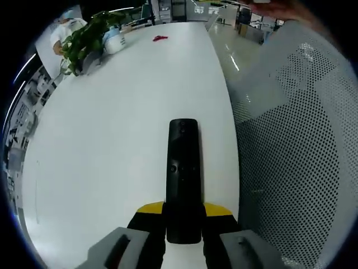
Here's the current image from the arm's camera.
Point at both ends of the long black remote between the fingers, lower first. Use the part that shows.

column 183, row 243 and column 184, row 118

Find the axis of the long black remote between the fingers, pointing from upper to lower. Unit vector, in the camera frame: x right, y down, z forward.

(-0.03, 0.89, -0.46)

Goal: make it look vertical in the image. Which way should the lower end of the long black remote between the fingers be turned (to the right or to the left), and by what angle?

0 degrees

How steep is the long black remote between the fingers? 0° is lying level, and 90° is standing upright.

2 degrees

